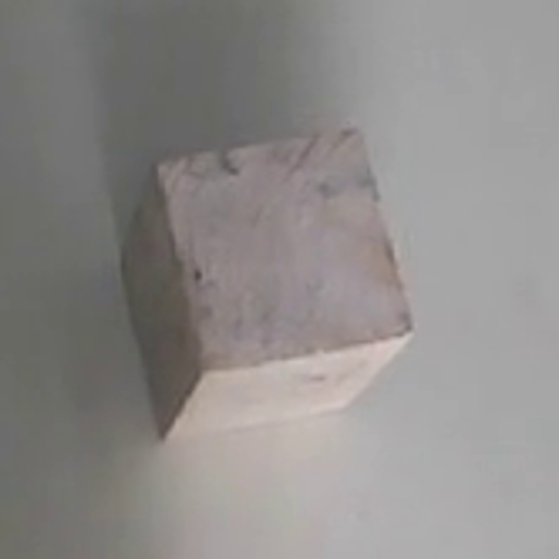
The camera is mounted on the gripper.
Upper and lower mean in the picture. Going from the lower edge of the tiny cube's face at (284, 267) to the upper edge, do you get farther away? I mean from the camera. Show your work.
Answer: Normal (right, down, forward): (0.23, -0.39, -0.89)
Result: Yes
